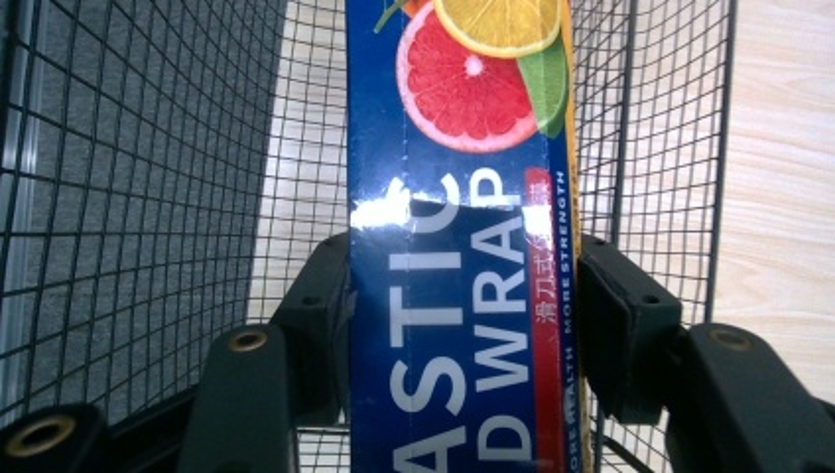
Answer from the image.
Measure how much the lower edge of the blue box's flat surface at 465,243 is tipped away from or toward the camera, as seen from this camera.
Toward by 3 degrees.
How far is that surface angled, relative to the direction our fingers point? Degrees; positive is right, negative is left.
-3
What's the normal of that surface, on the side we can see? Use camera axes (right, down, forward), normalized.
(-0.04, -0.07, -1.00)
